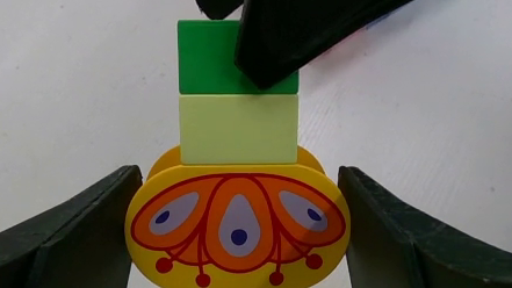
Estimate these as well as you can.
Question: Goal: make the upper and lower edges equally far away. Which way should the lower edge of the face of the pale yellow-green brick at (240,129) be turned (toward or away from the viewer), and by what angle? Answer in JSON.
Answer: {"turn": "toward", "degrees": 12}

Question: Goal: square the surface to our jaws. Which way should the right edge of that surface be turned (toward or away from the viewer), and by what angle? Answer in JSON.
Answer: {"turn": "toward", "degrees": 3}

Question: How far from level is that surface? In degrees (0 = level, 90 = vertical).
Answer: 38 degrees

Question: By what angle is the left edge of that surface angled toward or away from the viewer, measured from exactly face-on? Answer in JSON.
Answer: {"direction": "toward", "degrees": 1}

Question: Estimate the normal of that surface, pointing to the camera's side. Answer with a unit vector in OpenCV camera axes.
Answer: [0.05, 0.24, -0.97]

